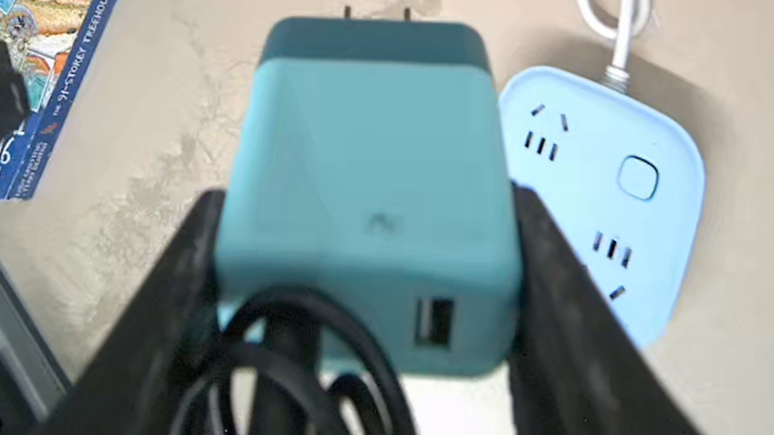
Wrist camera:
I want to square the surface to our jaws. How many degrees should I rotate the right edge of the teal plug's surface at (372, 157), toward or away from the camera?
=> 0°
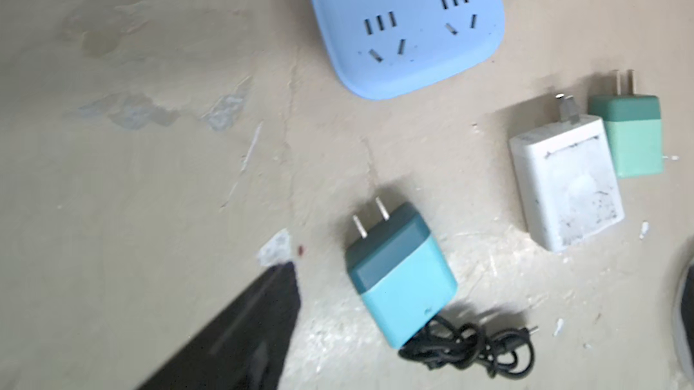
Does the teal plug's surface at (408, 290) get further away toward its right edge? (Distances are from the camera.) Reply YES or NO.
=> YES
